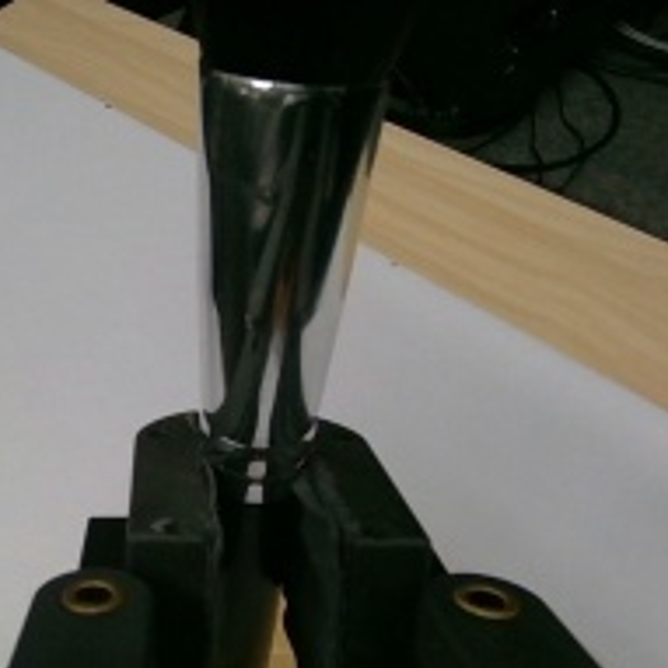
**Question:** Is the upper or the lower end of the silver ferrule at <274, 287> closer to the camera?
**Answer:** The upper end.

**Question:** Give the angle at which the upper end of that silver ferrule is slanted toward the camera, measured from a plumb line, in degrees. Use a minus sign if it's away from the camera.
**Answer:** -16

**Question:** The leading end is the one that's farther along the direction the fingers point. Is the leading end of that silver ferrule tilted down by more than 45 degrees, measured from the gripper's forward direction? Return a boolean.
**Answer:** True

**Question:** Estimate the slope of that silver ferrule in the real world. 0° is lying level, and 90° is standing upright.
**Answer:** 71 degrees.

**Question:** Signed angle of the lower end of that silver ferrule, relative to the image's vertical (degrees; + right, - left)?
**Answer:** -7

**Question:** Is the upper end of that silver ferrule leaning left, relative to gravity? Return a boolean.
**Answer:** False

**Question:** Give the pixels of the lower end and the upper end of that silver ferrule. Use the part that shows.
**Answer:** <252, 480> and <298, 77>

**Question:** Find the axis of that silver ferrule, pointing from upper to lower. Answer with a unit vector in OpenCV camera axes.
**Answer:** x=-0.14, y=0.83, z=0.54

